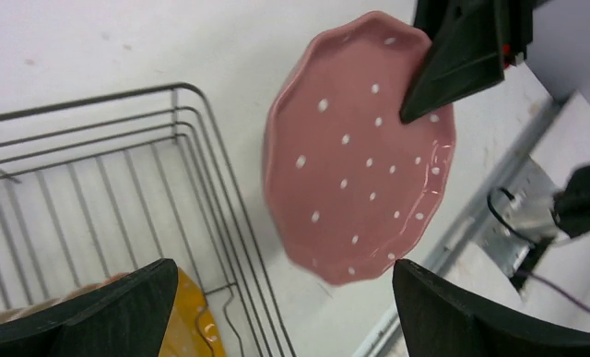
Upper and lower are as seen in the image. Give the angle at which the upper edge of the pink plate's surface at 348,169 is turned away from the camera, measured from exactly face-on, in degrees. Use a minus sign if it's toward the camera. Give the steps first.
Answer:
Normal (right, down, forward): [0.55, 0.11, -0.83]
Result: -7
